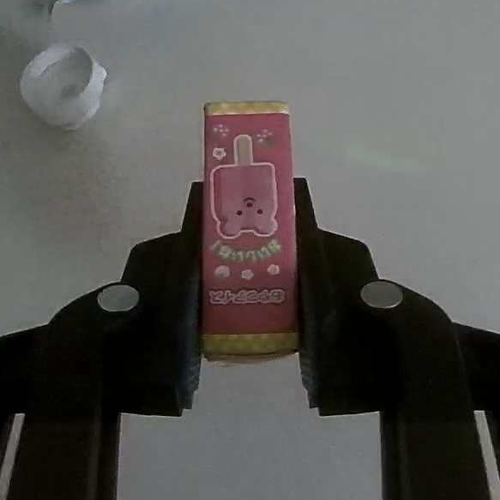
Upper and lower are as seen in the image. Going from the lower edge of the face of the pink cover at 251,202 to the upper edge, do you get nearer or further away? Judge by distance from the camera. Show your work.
Normal (right, down, forward): x=0.12, y=-0.25, z=-0.96
Result: further away

